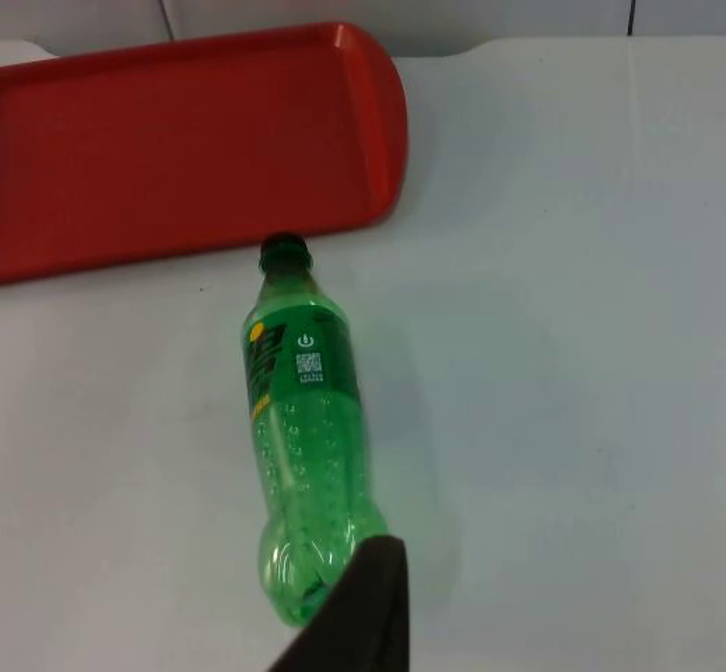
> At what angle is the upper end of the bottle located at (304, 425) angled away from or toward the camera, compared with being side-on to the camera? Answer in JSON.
{"direction": "away", "degrees": 35}
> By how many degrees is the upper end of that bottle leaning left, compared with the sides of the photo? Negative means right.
5
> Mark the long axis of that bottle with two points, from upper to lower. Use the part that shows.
(286, 234) and (322, 622)
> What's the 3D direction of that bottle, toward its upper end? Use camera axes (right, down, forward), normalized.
x=-0.12, y=-0.78, z=0.62
